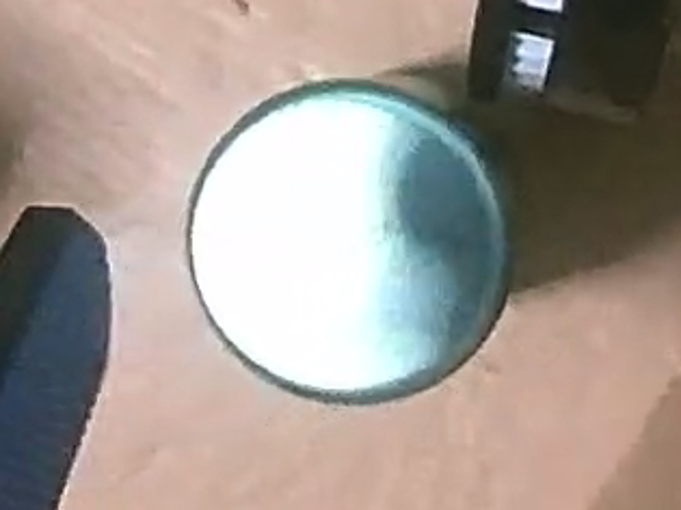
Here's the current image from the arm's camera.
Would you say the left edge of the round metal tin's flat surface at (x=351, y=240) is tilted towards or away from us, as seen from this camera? away
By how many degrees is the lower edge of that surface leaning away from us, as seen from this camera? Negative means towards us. 7
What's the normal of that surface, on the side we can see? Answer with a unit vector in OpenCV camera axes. [-0.15, 0.14, -0.98]
